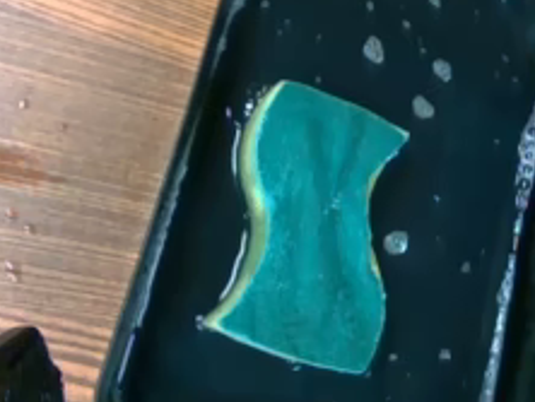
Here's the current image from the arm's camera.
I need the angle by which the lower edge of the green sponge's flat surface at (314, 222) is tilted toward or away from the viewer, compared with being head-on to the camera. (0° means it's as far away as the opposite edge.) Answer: 0 degrees
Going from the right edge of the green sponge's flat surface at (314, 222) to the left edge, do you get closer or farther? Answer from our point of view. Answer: Closer
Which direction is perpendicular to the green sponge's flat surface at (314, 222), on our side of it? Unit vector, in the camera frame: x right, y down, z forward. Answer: [0.18, -0.02, -0.98]
